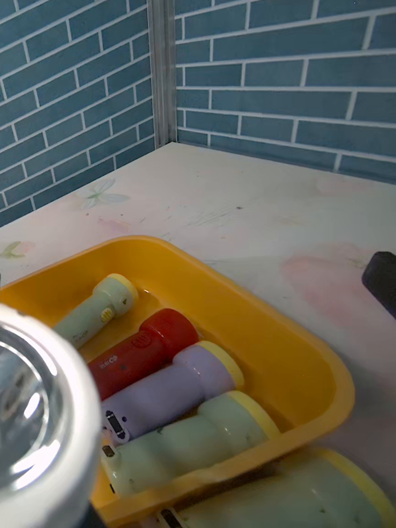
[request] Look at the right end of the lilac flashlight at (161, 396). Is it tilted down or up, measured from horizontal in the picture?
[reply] Up
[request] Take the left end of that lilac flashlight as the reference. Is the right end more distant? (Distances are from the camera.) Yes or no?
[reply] Yes
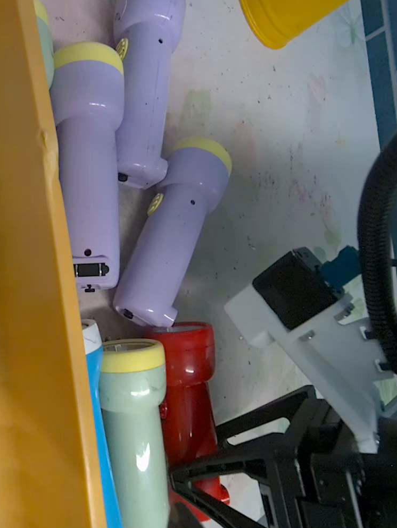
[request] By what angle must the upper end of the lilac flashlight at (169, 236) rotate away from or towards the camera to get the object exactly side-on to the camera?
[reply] Turn it 29 deg towards the camera
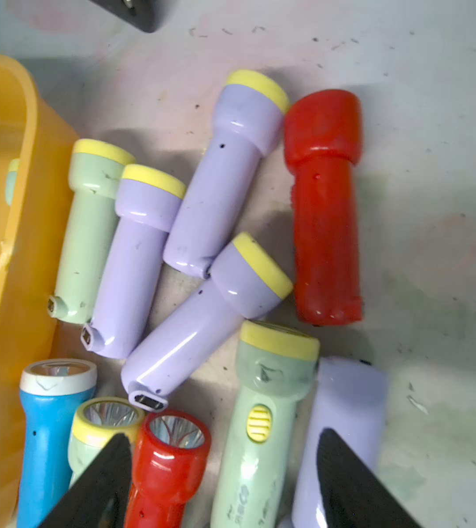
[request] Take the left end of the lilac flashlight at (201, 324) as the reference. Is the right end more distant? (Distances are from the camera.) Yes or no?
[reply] No
